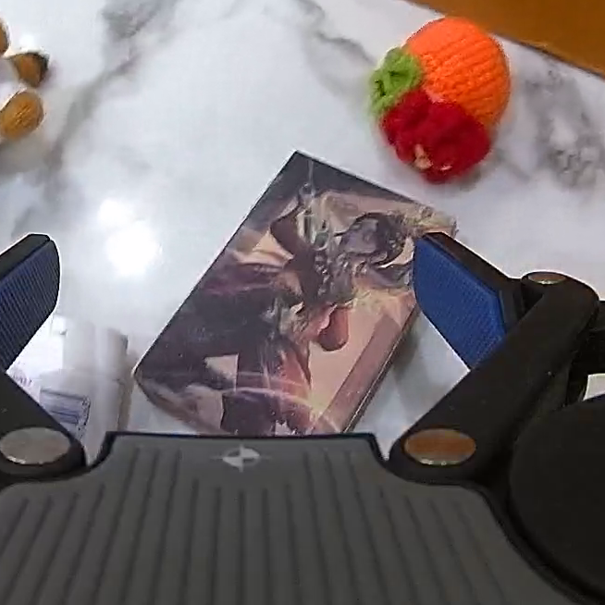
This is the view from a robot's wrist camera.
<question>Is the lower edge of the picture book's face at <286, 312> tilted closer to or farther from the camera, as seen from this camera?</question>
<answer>closer</answer>
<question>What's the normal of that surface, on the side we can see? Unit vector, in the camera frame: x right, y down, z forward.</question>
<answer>x=-0.02, y=-0.40, z=-0.92</answer>
